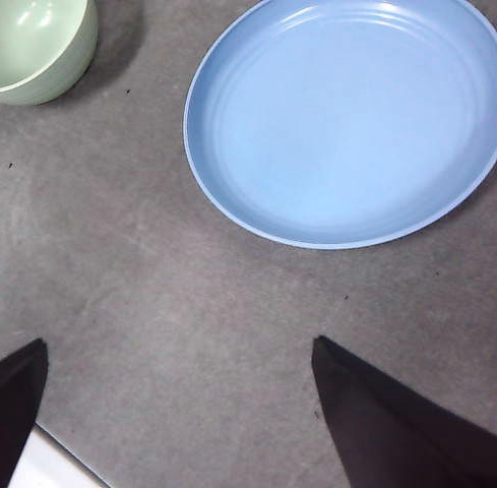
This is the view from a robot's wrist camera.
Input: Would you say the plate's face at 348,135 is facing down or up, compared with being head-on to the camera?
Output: up
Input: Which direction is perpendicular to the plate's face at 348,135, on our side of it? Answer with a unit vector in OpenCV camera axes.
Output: [-0.19, -0.27, -0.95]
